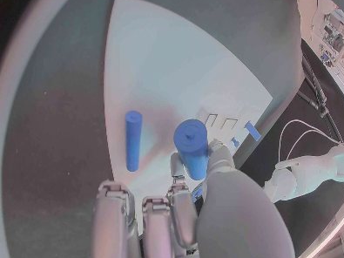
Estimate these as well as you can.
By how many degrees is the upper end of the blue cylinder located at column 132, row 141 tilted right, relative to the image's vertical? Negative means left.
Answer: 3
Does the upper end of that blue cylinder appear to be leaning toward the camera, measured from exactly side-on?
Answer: yep
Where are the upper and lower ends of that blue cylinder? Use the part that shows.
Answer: column 135, row 111 and column 132, row 171
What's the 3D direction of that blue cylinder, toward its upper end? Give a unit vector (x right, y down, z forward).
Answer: x=0.27, y=-0.82, z=-0.50
